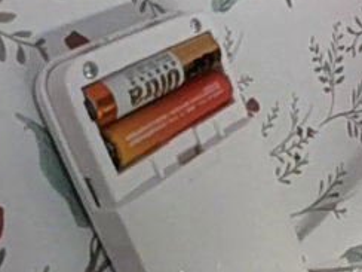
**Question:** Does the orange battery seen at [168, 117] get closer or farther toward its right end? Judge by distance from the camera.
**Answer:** Farther.

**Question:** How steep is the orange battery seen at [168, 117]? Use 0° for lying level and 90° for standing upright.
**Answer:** 0°.

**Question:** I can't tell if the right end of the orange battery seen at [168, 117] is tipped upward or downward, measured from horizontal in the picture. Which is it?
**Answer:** Up.

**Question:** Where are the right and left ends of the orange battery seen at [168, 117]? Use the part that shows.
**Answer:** [229, 81] and [108, 153]

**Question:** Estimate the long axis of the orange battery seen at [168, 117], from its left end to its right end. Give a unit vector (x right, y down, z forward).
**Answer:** (0.66, -0.42, 0.62)

